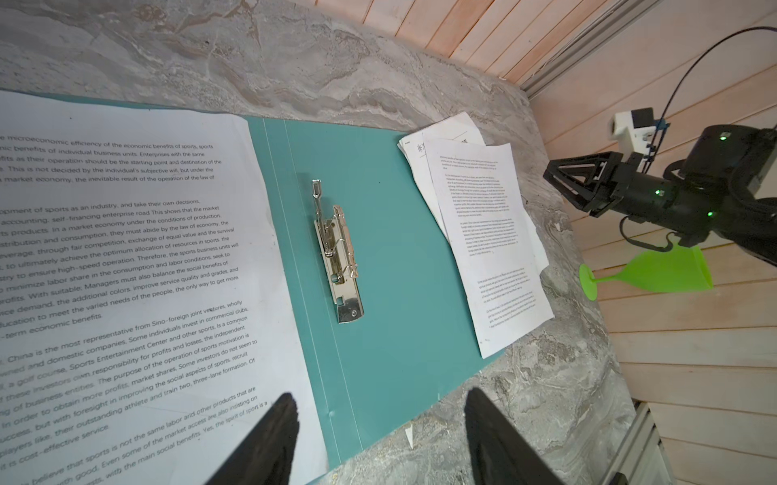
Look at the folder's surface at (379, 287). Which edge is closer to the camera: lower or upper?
the lower edge
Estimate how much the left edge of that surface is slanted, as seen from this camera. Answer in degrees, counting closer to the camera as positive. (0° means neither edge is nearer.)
32
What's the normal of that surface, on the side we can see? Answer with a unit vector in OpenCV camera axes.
[0.54, -0.28, -0.79]
